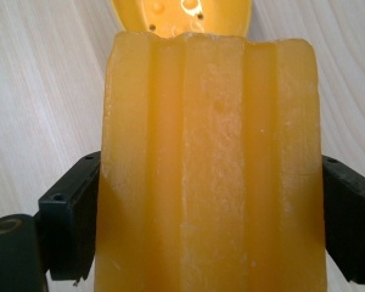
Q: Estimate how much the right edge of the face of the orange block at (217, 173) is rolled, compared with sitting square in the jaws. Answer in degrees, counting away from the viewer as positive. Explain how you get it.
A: Normal (right, down, forward): x=0.01, y=-0.11, z=-0.99
Line between the fingertips: x=1.00, y=0.01, z=0.02
Result: -1
